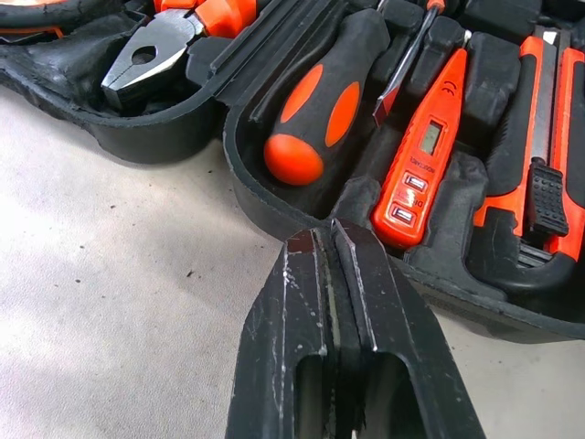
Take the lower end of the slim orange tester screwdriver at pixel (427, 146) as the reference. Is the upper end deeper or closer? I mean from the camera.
Deeper.
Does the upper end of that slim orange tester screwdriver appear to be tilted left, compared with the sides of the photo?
No.
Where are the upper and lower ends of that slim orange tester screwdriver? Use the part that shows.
(470, 31) and (389, 245)
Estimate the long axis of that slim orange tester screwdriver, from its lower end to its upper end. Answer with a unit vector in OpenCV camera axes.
[0.43, -0.77, 0.46]
